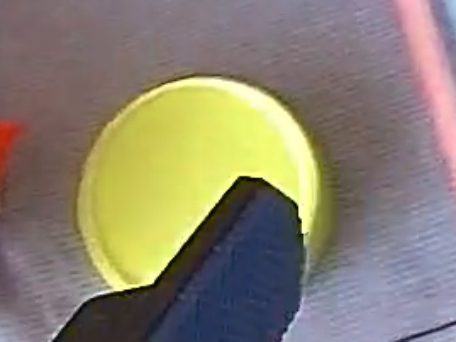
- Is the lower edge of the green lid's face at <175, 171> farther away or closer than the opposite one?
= closer
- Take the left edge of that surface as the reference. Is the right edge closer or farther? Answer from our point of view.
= closer
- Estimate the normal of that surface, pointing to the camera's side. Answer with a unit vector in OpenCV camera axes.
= (-0.28, -0.32, -0.90)
